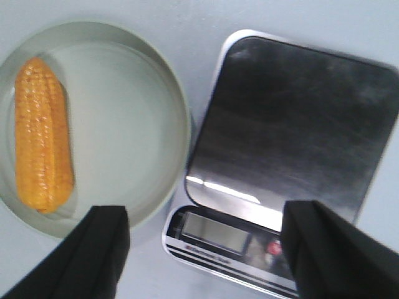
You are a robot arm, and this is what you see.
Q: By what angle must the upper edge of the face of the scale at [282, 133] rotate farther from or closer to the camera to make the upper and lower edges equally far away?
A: turn it 2° farther from the camera
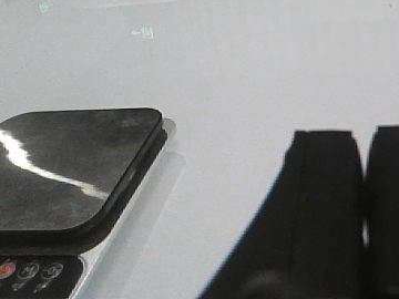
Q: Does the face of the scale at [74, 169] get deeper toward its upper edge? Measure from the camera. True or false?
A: true
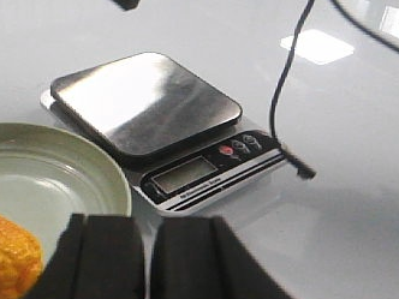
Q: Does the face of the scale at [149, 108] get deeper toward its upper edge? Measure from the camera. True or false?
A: true
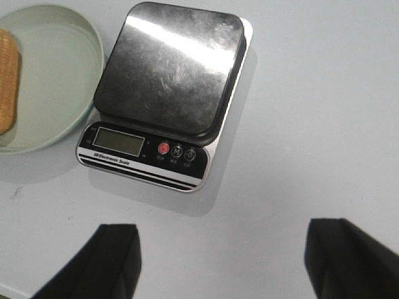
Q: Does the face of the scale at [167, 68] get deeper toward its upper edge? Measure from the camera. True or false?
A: true
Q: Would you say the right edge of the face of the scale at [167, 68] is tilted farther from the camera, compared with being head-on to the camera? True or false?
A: false
